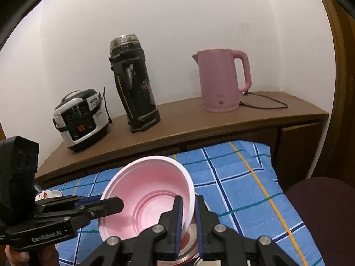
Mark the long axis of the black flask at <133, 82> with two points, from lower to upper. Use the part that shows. <147, 129> and <122, 35>
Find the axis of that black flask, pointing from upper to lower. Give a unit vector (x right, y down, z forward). x=0.20, y=0.89, z=0.40
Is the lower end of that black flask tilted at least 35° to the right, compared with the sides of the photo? nope
